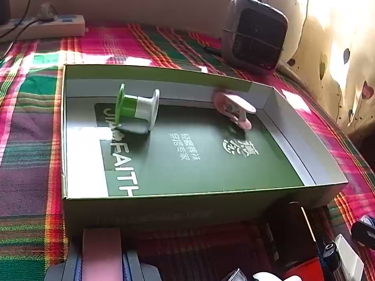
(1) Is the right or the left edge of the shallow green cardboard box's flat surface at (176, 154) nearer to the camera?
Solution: left
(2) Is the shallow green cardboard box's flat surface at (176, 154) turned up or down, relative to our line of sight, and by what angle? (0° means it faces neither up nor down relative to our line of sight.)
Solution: 48 degrees up
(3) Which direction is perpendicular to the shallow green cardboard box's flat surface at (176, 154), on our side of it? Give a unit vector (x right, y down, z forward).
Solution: x=0.31, y=-0.74, z=-0.59
